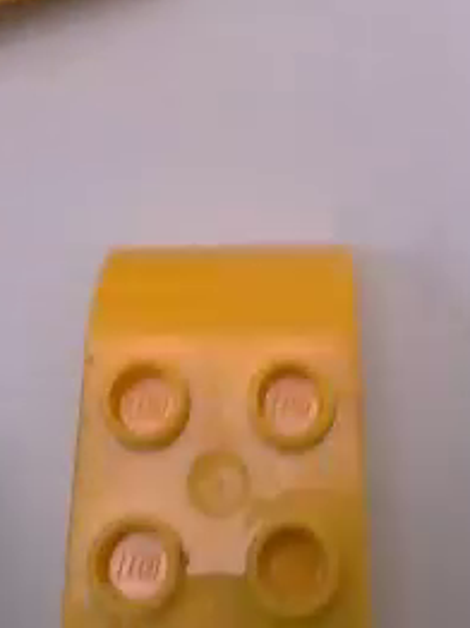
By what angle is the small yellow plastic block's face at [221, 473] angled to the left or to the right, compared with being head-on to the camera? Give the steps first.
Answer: Normal (right, down, forward): (-0.07, -0.23, -0.97)
Result: 5 deg to the left
